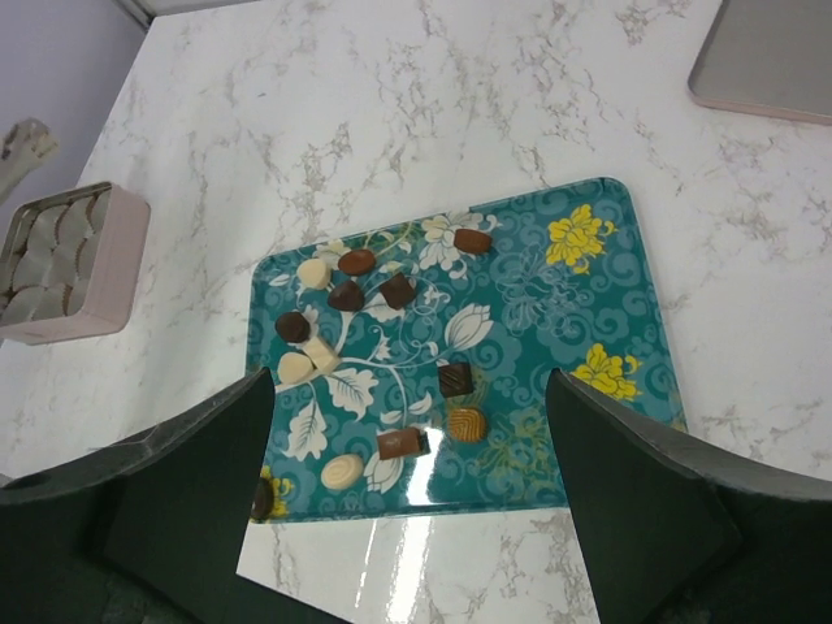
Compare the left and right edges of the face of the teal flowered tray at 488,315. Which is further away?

left

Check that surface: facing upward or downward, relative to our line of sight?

up

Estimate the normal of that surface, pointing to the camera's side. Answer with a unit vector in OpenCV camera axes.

x=-0.34, y=-0.33, z=-0.88

